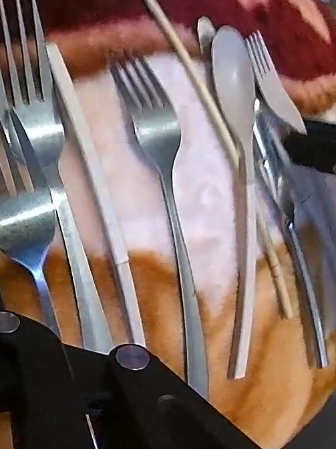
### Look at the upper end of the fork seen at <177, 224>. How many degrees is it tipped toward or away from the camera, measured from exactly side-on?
Toward the camera by 4 deg.

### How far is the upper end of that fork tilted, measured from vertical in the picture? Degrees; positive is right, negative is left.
-10

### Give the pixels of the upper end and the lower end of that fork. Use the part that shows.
<131, 51> and <195, 400>

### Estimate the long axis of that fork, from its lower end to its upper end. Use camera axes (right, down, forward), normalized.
x=-0.22, y=-0.97, z=-0.05

